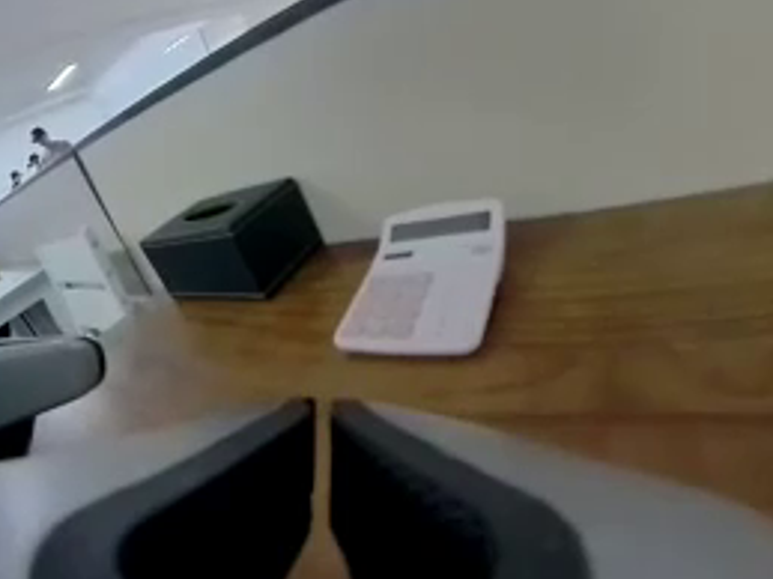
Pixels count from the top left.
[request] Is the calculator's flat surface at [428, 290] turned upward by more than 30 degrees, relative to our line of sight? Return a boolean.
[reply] True
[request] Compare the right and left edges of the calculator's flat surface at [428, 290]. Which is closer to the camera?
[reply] Right
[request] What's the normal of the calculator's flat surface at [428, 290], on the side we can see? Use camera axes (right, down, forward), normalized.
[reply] (-0.42, -0.65, -0.63)
